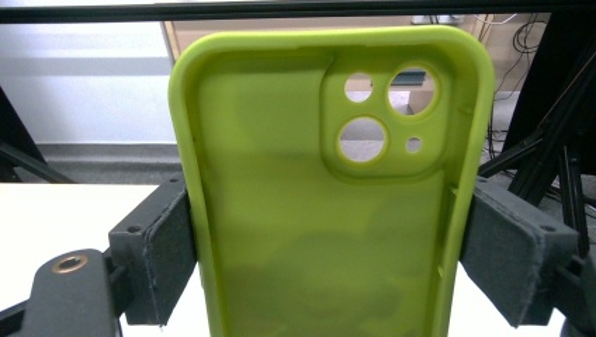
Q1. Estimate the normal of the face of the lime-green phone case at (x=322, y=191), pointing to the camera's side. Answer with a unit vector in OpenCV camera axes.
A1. [0.02, 0.33, -0.94]

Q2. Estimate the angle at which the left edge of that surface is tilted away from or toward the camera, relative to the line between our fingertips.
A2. 1° toward

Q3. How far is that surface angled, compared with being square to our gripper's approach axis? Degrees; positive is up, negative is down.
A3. -1

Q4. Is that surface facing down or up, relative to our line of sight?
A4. Down

